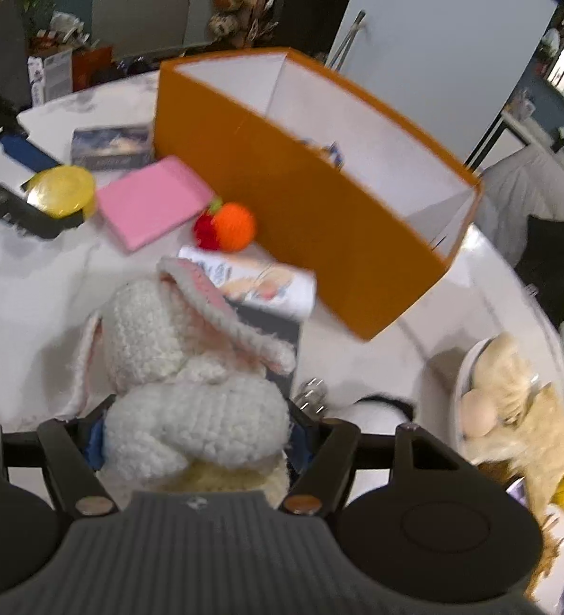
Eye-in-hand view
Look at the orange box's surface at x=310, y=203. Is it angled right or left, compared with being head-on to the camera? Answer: left
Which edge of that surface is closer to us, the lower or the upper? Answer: upper
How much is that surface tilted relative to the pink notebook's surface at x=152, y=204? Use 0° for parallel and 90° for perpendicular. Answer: 88°
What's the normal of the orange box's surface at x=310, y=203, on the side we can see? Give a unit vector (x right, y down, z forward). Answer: x=-0.59, y=0.53, z=-0.60
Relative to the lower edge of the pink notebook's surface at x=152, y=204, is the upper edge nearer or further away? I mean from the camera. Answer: further away
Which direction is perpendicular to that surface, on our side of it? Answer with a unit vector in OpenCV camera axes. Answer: x=0.42, y=-0.40, z=-0.82
